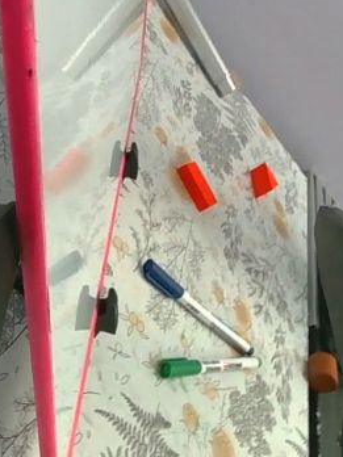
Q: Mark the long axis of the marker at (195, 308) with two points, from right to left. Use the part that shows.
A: (251, 354) and (142, 264)
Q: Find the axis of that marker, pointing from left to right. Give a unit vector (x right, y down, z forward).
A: [0.64, 0.57, 0.52]
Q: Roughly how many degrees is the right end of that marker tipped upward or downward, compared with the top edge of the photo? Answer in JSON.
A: {"direction": "down", "degrees": 40}
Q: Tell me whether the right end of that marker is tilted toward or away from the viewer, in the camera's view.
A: away
